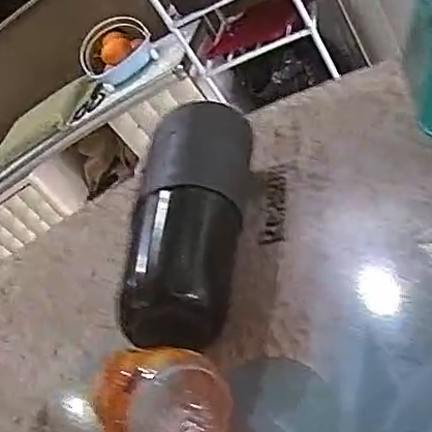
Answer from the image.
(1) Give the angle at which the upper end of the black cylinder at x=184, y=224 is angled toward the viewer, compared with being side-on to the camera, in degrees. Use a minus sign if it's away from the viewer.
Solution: -40
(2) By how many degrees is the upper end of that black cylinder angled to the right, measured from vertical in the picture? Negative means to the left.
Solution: 12
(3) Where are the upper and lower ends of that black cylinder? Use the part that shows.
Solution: x=214, y=102 and x=162, y=349
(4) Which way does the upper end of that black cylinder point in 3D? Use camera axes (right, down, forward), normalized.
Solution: (0.11, -0.77, 0.63)
